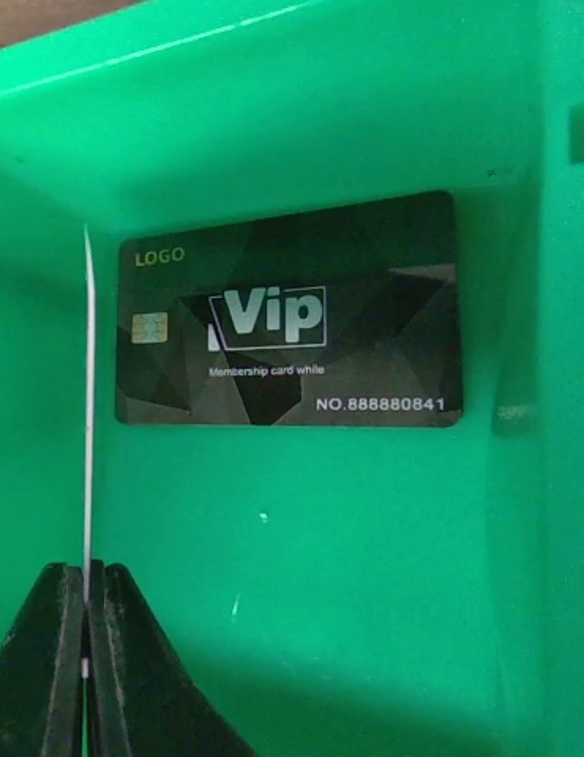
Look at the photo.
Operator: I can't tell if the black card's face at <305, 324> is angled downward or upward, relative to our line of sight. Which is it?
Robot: Up.
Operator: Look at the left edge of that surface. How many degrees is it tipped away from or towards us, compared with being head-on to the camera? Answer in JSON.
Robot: {"direction": "away", "degrees": 12}
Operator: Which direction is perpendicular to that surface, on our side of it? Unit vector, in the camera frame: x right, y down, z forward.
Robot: (-0.23, -0.07, -0.97)
